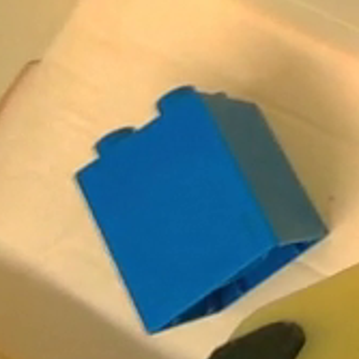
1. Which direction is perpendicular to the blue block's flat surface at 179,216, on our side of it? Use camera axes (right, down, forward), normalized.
(-0.44, 0.00, -0.90)
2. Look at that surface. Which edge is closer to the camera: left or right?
right
